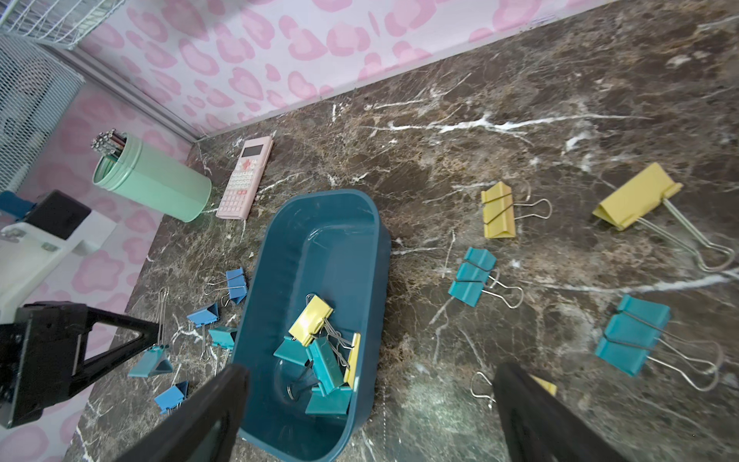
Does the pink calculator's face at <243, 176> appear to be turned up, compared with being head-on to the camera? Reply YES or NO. YES
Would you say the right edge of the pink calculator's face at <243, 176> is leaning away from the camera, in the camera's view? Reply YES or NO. NO
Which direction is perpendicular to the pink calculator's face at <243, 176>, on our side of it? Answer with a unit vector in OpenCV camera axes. x=-0.42, y=-0.36, z=-0.83
